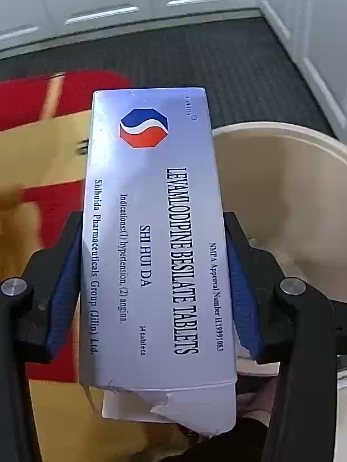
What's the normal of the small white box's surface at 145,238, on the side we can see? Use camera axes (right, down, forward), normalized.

(0.06, -0.27, -0.96)

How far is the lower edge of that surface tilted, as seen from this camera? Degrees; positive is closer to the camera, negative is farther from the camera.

14

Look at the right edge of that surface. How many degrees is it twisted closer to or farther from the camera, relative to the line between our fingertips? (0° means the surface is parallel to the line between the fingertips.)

1° closer

